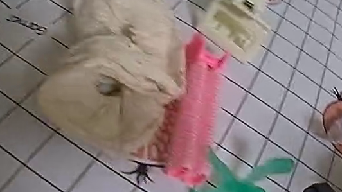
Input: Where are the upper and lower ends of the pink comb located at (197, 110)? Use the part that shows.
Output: (209, 35) and (183, 185)
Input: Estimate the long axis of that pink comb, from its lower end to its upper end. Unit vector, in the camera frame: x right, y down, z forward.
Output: (0.17, -0.76, 0.62)
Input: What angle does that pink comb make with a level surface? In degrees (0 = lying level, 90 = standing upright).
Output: 0°
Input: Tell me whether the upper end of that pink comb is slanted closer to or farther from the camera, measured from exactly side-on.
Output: farther
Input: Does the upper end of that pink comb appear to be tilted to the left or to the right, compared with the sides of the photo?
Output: right
